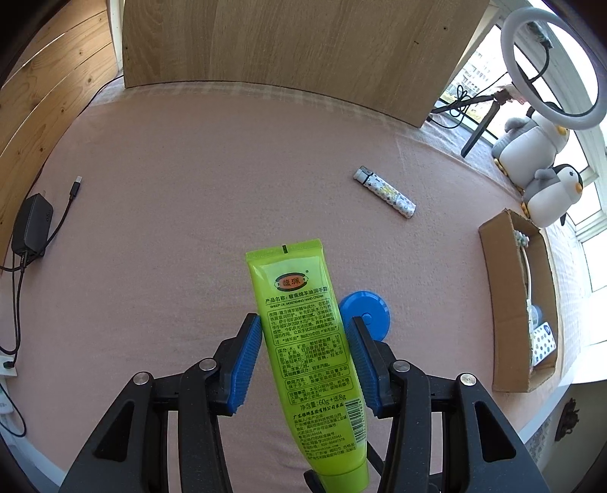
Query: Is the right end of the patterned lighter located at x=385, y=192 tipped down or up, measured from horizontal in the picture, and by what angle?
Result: 38 degrees down.
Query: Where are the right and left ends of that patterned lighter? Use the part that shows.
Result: x=413, y=215 and x=356, y=170
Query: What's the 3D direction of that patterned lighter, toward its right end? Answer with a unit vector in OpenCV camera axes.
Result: x=0.81, y=0.59, z=-0.04
